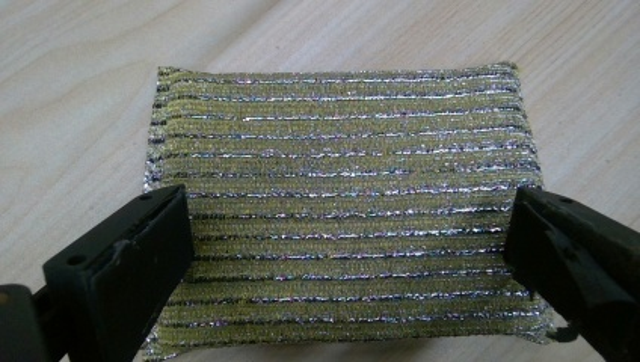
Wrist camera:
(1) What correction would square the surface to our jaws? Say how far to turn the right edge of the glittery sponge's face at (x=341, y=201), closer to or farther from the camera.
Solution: turn it closer to the camera by 1 degree
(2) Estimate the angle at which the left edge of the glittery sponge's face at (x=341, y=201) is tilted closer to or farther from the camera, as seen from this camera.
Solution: closer by 4 degrees
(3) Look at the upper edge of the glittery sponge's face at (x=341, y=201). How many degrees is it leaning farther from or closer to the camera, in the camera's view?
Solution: farther by 8 degrees
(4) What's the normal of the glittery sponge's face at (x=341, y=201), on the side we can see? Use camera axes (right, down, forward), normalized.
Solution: (0.01, -0.20, -0.98)
